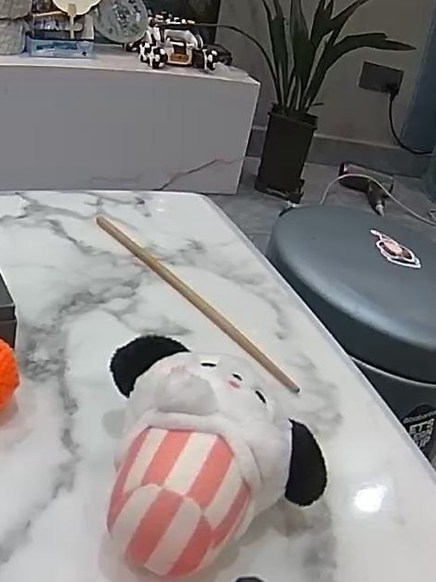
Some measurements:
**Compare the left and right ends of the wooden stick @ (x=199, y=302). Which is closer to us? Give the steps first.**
Ends: left (x=97, y=217); right (x=297, y=392)
Axis, right to left (right, down, forward): x=-0.64, y=-0.52, z=0.57
Result: The right end

